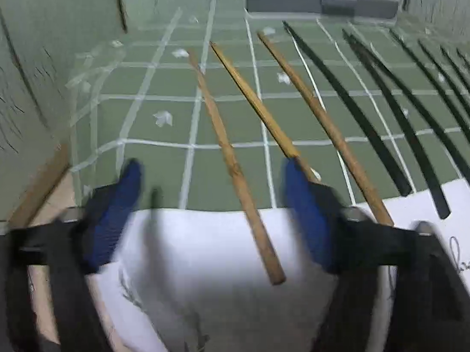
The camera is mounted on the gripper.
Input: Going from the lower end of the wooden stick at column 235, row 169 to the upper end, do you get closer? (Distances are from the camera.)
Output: no
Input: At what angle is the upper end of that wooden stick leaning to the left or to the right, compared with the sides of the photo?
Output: to the left by 21 degrees
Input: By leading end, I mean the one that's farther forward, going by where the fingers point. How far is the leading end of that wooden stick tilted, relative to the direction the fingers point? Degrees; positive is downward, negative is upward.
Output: -20
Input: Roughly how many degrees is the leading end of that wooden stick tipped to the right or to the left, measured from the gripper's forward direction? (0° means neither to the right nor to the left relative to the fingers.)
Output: to the left by 13 degrees
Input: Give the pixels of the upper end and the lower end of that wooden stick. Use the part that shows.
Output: column 191, row 52 and column 278, row 284
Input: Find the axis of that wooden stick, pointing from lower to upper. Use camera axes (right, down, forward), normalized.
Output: x=-0.28, y=-0.77, z=0.57
